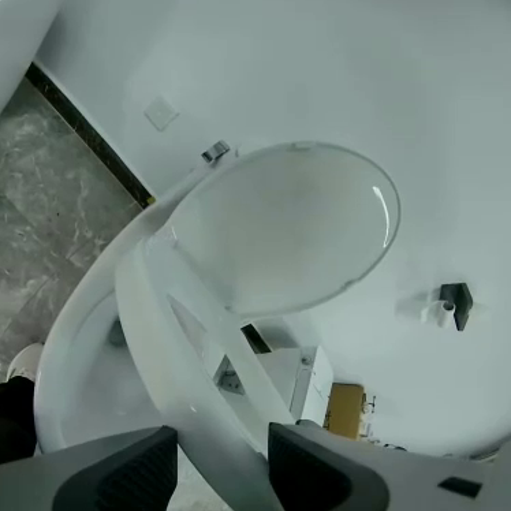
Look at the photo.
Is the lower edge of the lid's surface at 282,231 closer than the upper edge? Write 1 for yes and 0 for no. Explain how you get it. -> Normal (right, down, forward): x=-0.07, y=0.53, z=-0.85
Result: 0
